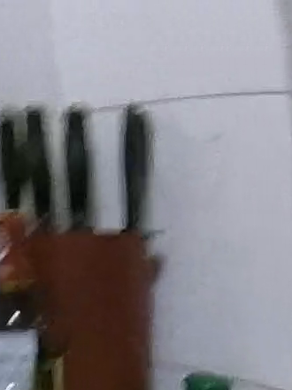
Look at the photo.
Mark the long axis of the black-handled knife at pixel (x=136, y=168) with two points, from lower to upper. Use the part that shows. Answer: (x=135, y=231) and (x=136, y=105)
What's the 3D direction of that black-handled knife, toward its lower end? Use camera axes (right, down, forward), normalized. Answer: (-0.06, 1.00, -0.08)
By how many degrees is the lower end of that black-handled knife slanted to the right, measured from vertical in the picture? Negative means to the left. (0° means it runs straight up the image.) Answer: -1
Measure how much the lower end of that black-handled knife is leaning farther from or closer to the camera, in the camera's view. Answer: 7 degrees closer.
